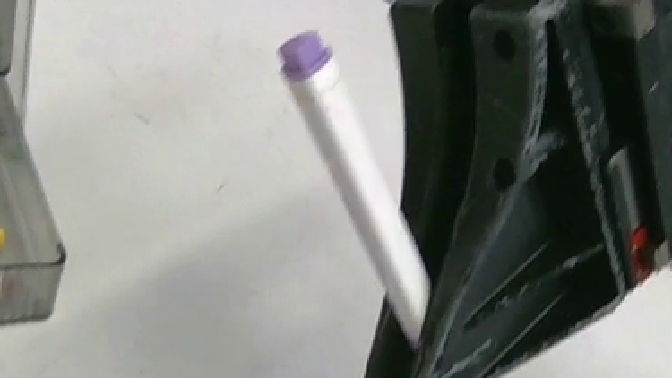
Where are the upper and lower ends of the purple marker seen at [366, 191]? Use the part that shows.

[296, 36] and [432, 337]

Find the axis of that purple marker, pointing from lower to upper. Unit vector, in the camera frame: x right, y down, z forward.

(-0.40, -0.83, -0.40)

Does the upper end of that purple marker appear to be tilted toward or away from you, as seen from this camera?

toward me

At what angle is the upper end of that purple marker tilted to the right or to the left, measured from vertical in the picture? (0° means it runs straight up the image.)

to the left by 24°

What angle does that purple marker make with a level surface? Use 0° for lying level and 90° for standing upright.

41°

